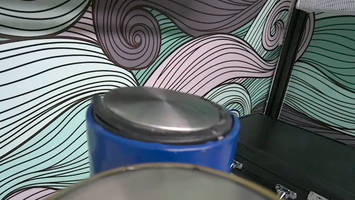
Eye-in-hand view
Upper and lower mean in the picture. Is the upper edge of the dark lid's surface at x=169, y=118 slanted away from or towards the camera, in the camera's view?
Away from the camera
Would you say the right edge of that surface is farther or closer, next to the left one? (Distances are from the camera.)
Farther
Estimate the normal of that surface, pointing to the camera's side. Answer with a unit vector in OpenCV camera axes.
[0.15, -0.92, -0.37]
